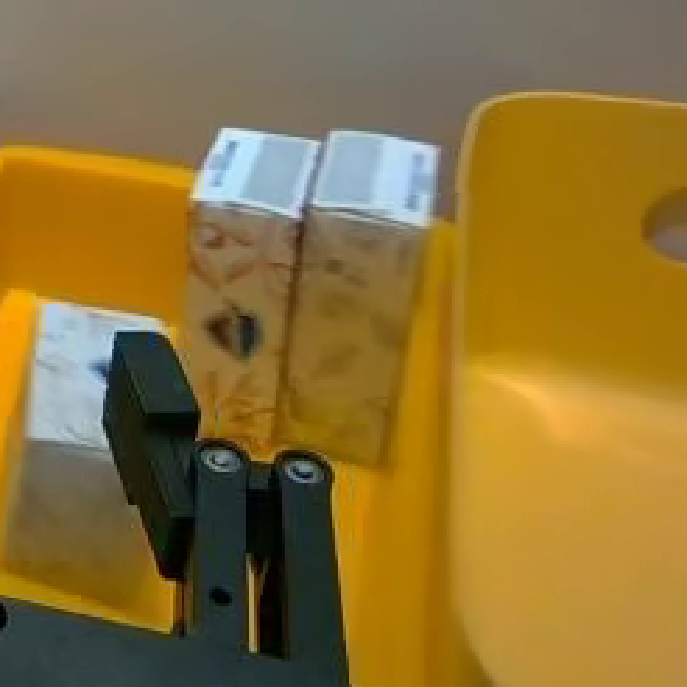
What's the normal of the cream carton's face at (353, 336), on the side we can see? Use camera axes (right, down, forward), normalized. x=-0.11, y=0.56, z=-0.82
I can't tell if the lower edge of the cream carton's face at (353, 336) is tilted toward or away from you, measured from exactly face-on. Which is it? away
